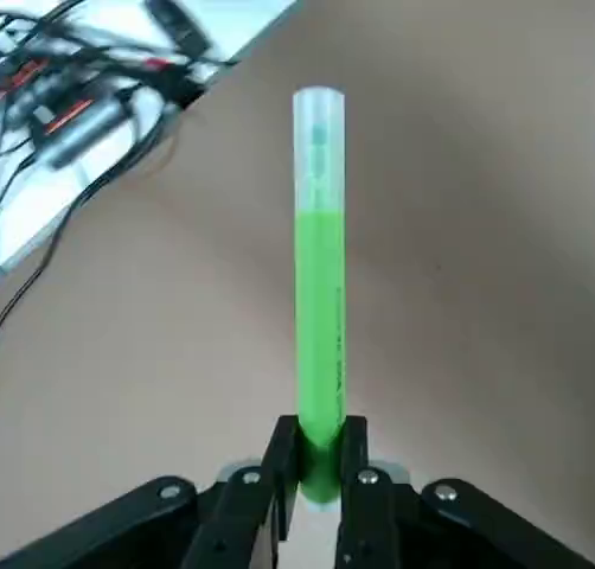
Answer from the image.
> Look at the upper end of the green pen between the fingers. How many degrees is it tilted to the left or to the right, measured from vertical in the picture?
1° left
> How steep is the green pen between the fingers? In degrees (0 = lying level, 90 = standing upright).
7°
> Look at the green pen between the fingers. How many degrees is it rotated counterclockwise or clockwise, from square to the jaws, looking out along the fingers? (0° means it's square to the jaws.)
0°
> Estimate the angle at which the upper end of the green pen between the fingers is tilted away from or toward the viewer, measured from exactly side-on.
3° toward
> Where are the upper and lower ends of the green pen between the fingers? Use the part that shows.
(318, 87) and (323, 503)
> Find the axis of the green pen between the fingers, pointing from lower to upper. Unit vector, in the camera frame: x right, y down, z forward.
x=-0.01, y=-1.00, z=-0.02
